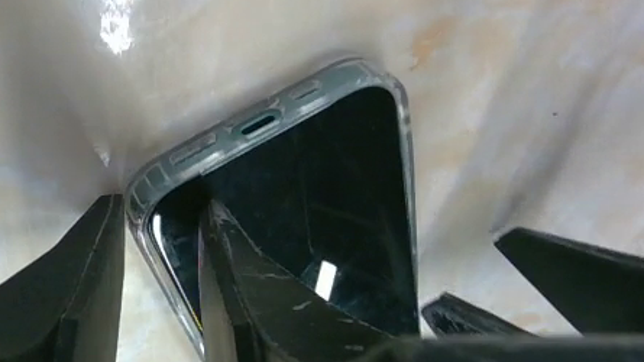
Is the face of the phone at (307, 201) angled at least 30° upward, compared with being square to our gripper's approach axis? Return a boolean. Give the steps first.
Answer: Normal (right, down, forward): (0.54, 0.55, -0.64)
Fingers: (-0.16, -0.81, 0.57)
Result: false
